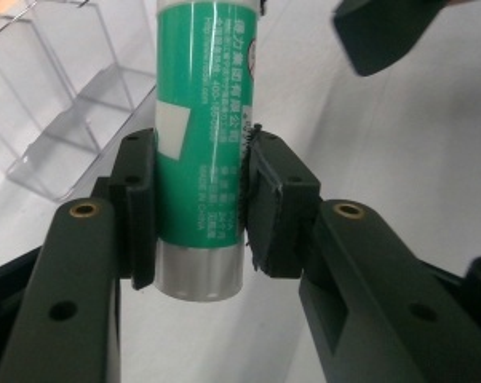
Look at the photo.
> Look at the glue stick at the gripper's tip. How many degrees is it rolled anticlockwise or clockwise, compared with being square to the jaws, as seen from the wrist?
Clockwise by 2°.
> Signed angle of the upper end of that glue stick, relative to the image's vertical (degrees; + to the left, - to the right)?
-2
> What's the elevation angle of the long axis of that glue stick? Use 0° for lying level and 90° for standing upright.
42°.
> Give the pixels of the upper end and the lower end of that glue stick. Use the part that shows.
column 207, row 0 and column 195, row 301
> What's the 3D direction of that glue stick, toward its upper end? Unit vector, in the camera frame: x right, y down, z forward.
[0.06, -0.99, -0.15]
